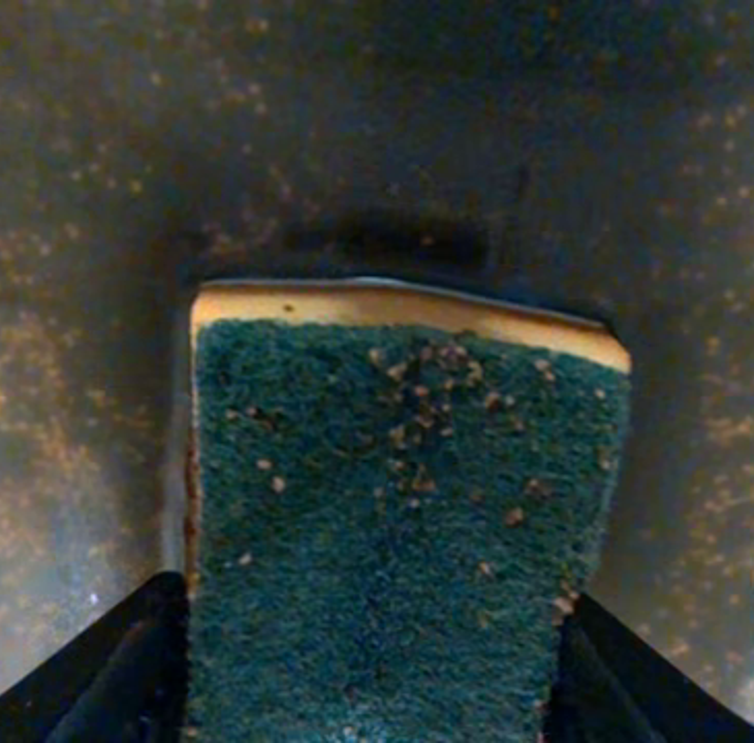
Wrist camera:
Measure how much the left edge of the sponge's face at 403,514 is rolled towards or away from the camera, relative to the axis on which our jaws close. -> 0 deg
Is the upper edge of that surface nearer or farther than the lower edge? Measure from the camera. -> nearer
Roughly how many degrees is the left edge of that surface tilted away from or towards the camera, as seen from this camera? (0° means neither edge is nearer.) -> towards by 3 deg
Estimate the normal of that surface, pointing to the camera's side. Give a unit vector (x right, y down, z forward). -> (0.02, 0.13, -0.99)
